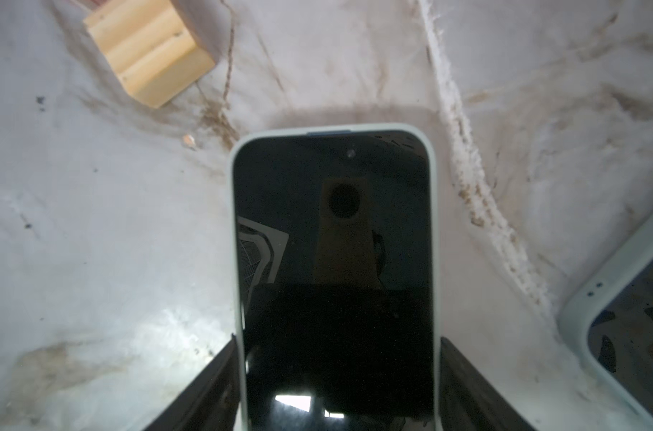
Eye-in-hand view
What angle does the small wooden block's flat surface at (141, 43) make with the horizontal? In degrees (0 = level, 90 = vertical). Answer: 2 deg
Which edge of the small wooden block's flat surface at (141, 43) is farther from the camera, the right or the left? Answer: the left edge
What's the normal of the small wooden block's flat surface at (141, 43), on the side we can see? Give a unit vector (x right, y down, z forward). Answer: (-0.11, 0.09, -0.99)
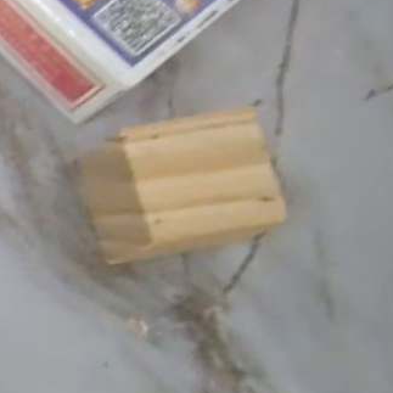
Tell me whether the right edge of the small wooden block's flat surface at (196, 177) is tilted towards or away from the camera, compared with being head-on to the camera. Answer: away from the camera
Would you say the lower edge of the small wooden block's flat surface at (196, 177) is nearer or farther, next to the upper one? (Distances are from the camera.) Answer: nearer
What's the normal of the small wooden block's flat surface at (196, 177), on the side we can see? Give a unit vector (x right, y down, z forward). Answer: (0.57, -0.36, -0.73)
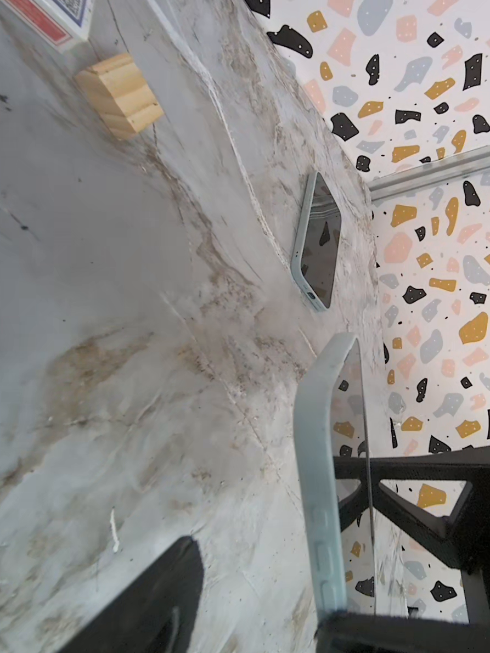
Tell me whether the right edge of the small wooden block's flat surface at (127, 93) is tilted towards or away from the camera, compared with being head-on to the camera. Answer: away from the camera
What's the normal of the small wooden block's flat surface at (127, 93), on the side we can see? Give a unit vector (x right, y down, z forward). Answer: (0.78, -0.13, -0.61)
